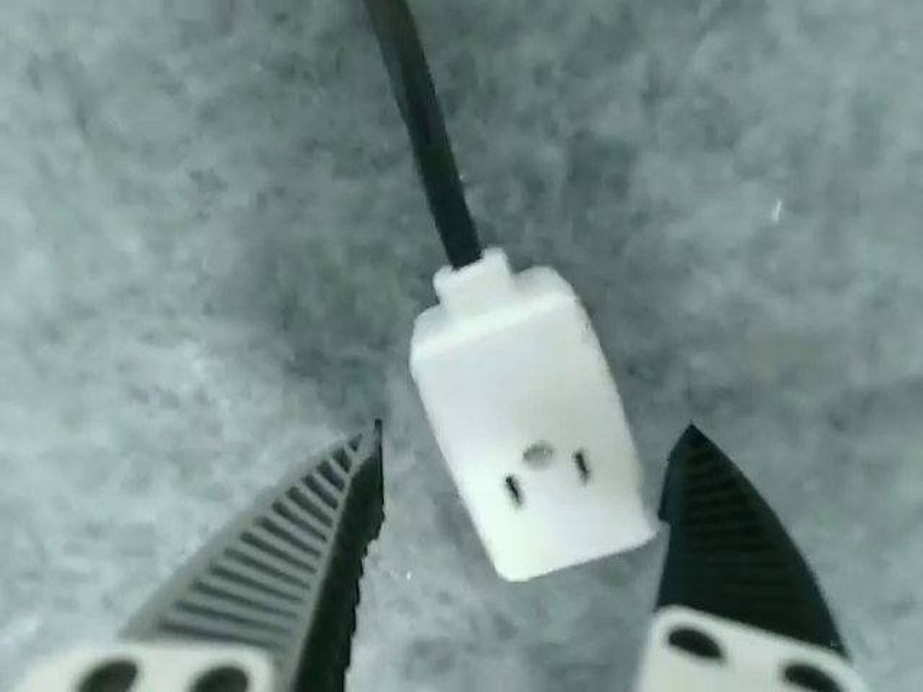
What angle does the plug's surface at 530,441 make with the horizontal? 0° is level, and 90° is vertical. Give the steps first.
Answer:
Normal (right, down, forward): [0.01, 0.32, -0.95]
Up: [0.03, 0.35, -0.94]
Result: 2°
